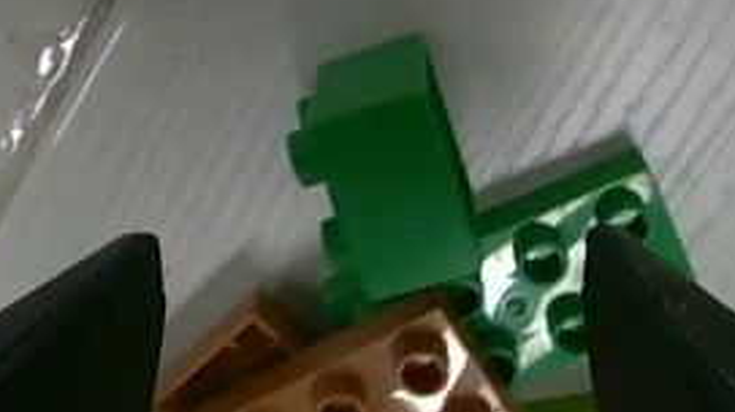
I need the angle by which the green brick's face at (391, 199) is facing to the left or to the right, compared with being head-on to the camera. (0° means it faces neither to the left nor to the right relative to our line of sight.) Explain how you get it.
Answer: Normal (right, down, forward): x=-0.04, y=0.38, z=-0.92
Result: 1 degree to the left.
